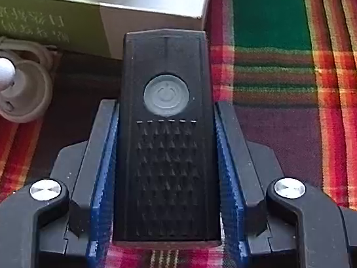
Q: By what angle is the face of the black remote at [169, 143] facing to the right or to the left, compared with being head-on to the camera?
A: 3° to the left
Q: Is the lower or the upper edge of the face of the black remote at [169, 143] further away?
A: the upper edge
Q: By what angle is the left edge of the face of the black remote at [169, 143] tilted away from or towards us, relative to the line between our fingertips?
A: 4° away from us
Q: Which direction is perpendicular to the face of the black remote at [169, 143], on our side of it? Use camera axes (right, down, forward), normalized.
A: [-0.02, -0.34, -0.94]
